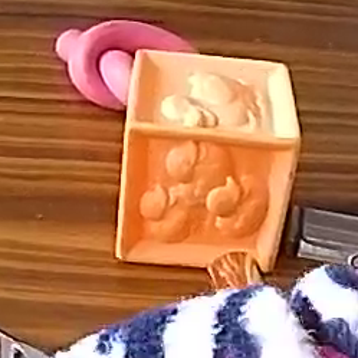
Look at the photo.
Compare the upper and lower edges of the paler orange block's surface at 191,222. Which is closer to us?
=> The upper edge
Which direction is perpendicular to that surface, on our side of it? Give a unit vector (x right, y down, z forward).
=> [-0.05, 0.47, -0.88]
